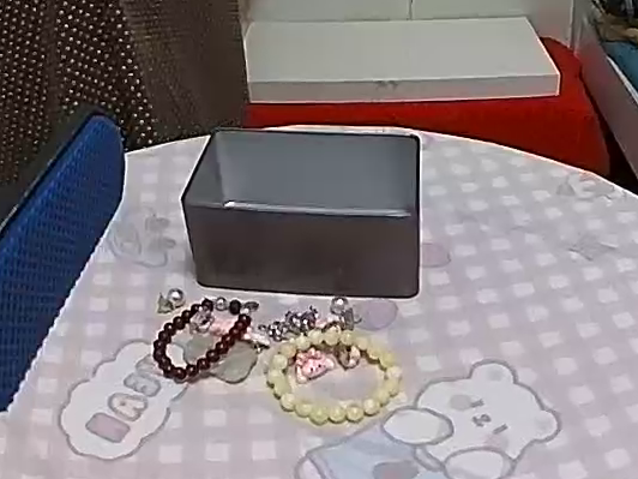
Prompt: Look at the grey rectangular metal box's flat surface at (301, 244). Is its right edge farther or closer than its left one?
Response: Closer

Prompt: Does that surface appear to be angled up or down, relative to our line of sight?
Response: Down

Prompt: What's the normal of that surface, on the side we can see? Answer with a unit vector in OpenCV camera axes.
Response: (-0.12, 0.61, -0.78)

